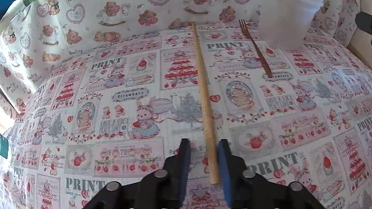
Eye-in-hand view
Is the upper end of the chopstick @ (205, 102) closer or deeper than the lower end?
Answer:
Deeper
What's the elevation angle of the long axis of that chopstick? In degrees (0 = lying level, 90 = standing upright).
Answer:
0 deg
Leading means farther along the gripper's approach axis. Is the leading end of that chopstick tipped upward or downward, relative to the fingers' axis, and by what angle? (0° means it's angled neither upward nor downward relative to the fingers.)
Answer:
Upward by 40 deg
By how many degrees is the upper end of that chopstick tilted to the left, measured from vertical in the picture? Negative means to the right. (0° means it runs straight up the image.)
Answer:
8
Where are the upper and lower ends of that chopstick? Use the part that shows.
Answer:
(194, 21) and (215, 183)
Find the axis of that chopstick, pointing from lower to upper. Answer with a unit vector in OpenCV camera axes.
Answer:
(-0.04, -0.82, 0.57)
